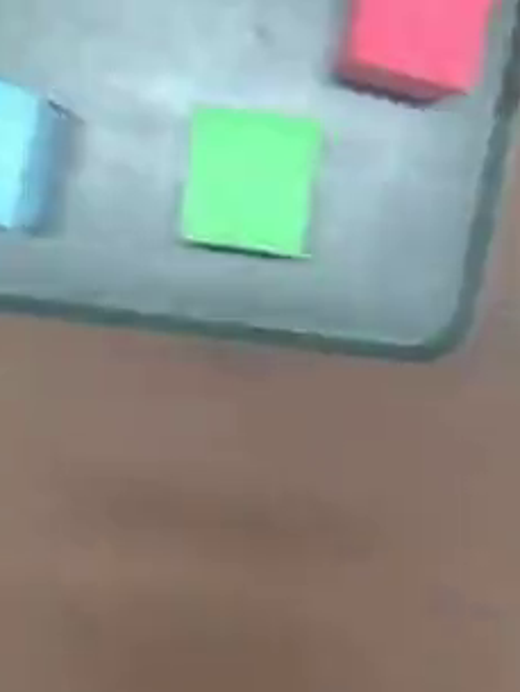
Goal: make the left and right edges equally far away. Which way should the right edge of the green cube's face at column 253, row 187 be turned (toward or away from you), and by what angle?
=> Turn it away from me by 1°
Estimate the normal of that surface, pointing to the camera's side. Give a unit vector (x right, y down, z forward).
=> x=0.00, y=0.13, z=-0.99
